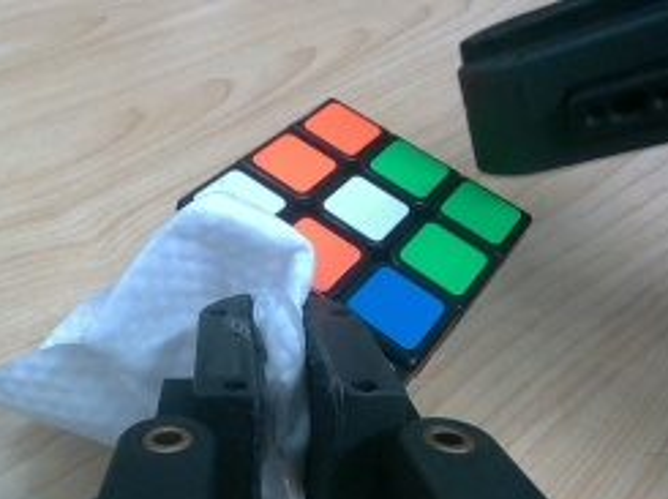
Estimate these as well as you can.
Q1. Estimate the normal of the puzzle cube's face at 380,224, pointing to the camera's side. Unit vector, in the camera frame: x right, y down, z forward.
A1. [0.22, -0.57, -0.79]

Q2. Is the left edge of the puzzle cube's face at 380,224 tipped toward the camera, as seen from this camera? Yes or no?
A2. Yes

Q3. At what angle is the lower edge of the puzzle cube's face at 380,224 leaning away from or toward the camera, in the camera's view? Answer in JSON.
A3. {"direction": "toward", "degrees": 39}

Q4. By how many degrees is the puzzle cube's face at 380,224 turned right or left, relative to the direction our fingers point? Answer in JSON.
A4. {"direction": "right", "degrees": 5}

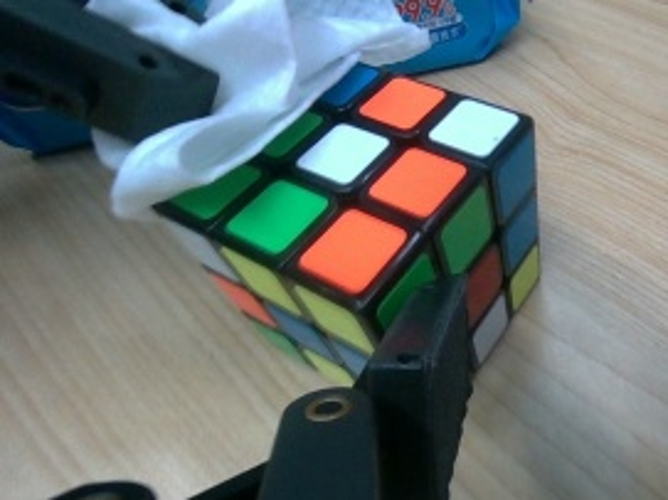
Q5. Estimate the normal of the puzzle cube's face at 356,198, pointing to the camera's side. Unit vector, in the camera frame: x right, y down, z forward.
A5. [-0.36, -0.58, -0.73]

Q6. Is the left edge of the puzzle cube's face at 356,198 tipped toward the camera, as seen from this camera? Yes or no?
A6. No

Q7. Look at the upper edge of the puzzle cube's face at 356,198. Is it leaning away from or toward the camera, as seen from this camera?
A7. Away

